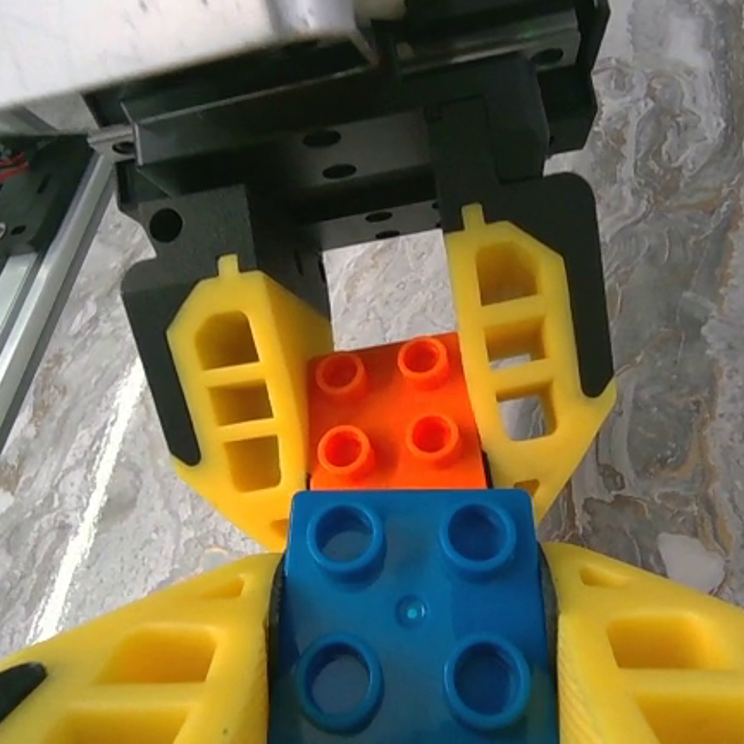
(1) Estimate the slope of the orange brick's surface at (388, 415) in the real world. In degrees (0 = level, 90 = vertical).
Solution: 10°.
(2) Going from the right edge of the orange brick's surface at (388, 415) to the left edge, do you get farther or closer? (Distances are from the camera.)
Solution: Farther.
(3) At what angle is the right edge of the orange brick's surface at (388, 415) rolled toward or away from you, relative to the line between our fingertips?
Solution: 8° toward me.
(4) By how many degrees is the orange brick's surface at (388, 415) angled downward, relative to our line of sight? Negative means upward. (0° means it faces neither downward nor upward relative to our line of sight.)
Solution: -24
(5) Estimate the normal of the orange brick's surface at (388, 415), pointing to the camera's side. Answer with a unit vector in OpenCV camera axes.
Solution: (-0.20, -0.45, -0.87)
